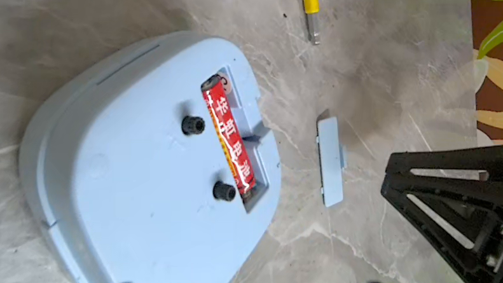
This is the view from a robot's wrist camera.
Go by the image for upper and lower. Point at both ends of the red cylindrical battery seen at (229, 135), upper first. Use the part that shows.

(208, 77) and (250, 195)

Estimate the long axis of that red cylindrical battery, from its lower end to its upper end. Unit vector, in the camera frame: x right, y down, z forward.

[-0.29, -0.81, -0.50]

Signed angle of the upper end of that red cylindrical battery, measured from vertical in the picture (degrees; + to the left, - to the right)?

19

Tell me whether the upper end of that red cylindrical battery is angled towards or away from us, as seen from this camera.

Towards.

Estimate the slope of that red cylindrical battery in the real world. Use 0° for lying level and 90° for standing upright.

1°.

